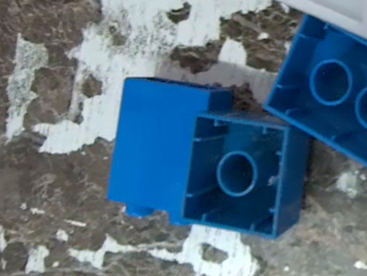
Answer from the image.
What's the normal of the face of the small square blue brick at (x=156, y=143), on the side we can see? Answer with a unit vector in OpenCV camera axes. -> x=-0.55, y=0.09, z=-0.83
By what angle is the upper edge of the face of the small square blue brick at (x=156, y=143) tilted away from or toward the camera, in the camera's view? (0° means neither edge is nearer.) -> toward the camera by 6°
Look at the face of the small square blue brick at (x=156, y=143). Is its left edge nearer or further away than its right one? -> further away
